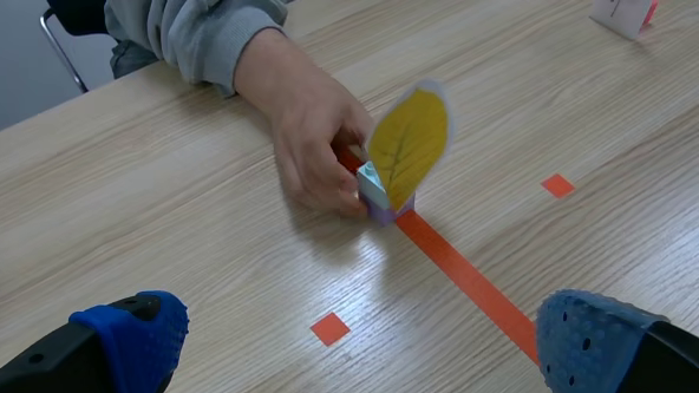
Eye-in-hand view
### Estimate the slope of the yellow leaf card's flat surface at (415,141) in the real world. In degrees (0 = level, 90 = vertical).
90 deg.

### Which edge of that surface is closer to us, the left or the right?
The left edge.

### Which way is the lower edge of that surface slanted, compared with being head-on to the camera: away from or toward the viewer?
Away from the viewer.

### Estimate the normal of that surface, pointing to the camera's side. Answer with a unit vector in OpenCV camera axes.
[0.39, 0.66, -0.64]

